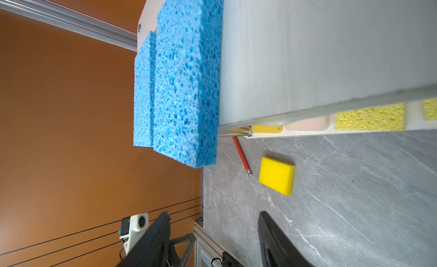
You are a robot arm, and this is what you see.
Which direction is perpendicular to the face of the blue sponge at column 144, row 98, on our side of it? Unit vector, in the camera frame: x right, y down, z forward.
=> x=-0.75, y=-0.01, z=-0.66
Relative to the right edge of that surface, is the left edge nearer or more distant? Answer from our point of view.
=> more distant
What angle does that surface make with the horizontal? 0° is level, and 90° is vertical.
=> 1°
